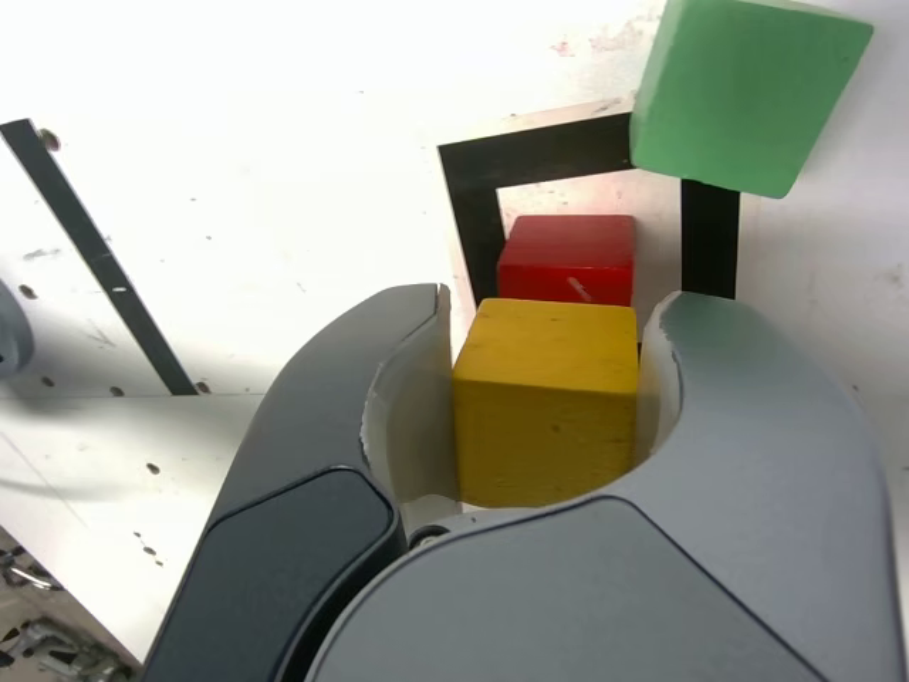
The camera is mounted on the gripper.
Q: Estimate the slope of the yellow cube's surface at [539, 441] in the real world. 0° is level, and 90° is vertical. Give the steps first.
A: Normal (right, down, forward): [-0.21, 0.41, -0.89]
Up: [-0.23, 0.57, -0.79]
Result: 11°
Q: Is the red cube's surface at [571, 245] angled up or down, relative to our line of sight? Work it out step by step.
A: Normal (right, down, forward): [-0.09, -0.82, -0.57]
Result: up
